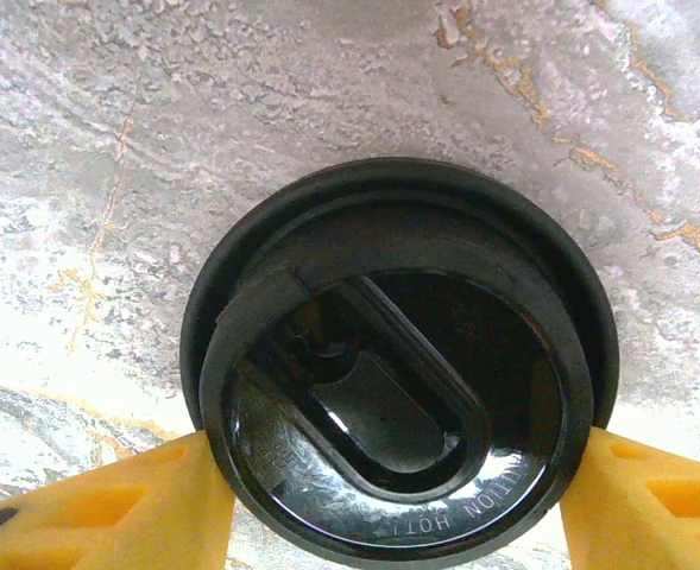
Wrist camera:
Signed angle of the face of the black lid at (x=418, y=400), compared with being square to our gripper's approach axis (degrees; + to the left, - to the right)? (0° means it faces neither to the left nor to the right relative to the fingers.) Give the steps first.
Normal (right, down, forward): x=-0.12, y=0.34, z=-0.93
Fingers: x=0.08, y=-0.43, z=0.90
Result: 2
